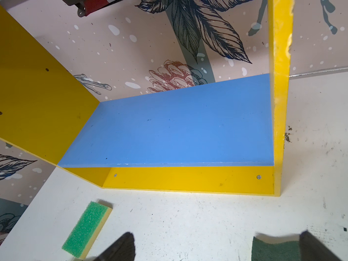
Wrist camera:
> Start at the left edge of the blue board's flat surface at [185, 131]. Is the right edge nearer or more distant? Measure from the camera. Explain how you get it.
Normal (right, down, forward): [-0.46, -0.61, -0.65]
Result: nearer
